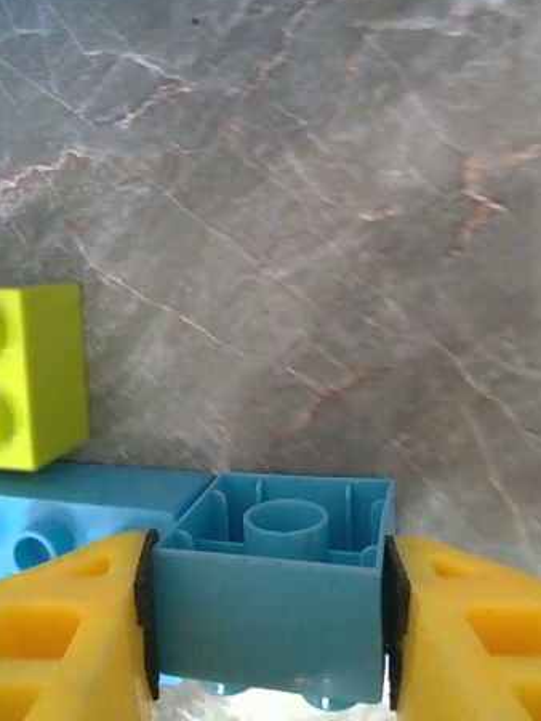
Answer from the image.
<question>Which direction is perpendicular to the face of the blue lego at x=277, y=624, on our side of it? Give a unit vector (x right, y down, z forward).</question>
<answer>[-0.21, 0.12, -0.97]</answer>
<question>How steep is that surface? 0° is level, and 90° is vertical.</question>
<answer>4°</answer>
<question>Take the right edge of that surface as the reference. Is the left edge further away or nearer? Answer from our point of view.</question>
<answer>Further away</answer>
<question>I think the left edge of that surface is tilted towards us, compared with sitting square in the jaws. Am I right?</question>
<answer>No</answer>
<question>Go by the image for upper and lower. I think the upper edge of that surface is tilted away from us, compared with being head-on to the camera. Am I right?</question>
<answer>No</answer>
